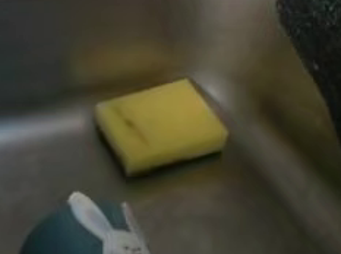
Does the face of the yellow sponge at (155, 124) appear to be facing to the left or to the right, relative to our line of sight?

right

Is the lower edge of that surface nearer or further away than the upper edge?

nearer

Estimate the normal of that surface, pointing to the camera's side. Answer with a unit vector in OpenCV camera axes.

[0.16, -0.59, -0.79]

